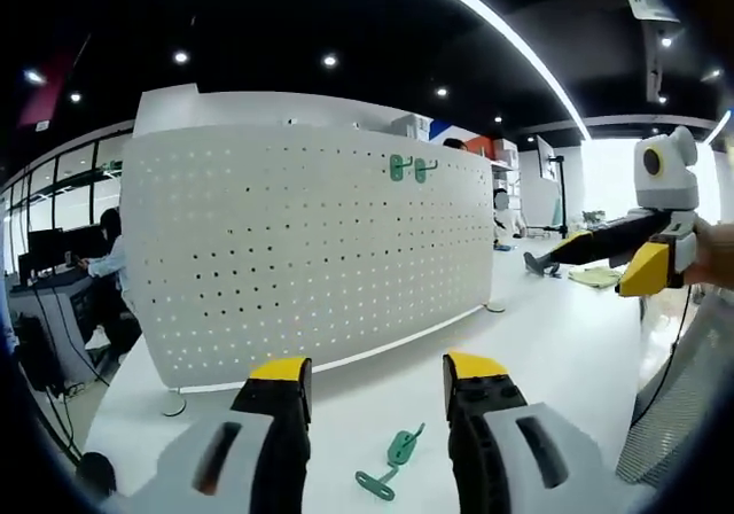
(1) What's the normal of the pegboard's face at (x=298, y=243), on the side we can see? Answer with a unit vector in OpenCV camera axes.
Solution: [0.48, 0.14, -0.86]
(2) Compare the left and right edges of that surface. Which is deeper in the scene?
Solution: the right edge
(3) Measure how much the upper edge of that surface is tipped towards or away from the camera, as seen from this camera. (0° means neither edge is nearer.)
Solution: towards the camera by 6 degrees
